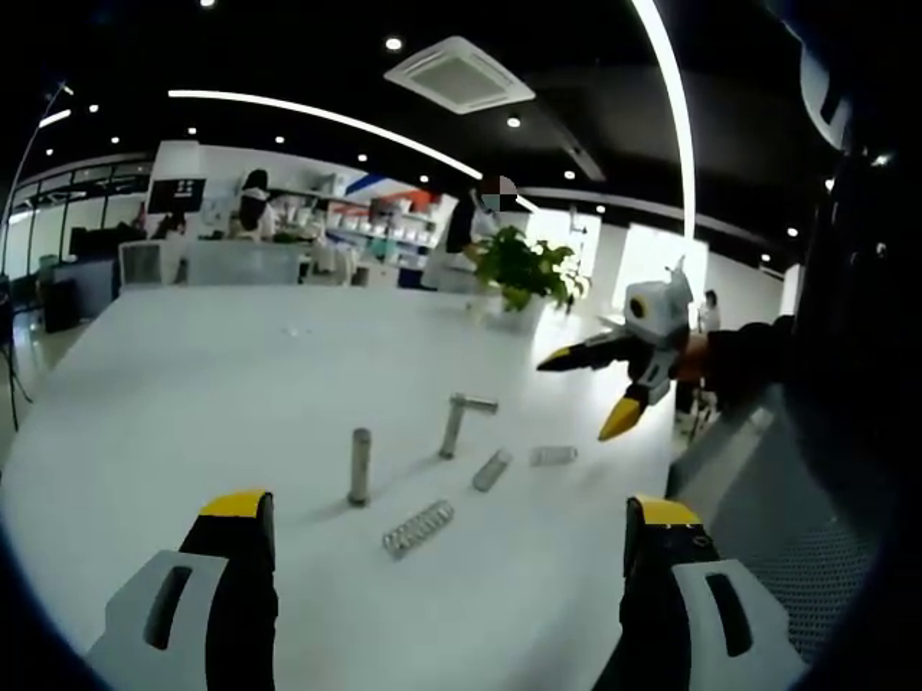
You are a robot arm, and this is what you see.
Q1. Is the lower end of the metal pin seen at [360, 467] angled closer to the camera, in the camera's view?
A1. no

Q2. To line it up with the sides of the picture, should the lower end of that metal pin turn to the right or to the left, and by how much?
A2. turn it 3 degrees right

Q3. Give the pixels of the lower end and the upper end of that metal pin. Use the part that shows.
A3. [359, 506] and [363, 428]

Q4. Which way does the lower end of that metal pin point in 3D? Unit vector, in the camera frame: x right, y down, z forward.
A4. [-0.22, 0.93, 0.28]

